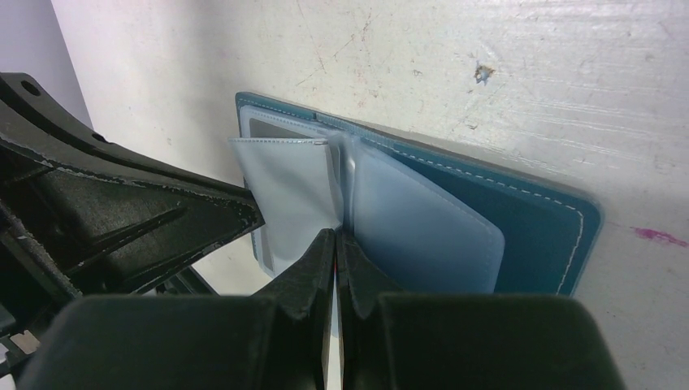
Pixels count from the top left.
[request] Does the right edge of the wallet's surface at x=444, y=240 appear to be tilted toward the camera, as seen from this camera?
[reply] yes
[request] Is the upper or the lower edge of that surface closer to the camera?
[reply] upper
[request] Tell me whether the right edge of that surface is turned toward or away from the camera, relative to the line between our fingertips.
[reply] toward
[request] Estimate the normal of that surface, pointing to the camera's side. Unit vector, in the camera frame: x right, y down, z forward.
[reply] (-0.64, 0.28, -0.72)
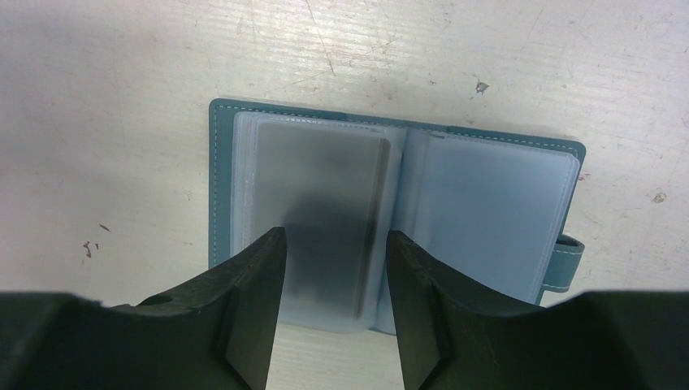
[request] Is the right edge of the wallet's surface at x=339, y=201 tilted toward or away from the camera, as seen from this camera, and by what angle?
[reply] 7° toward
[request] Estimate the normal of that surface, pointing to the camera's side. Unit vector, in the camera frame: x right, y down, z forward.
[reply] (-0.10, 0.27, -0.96)
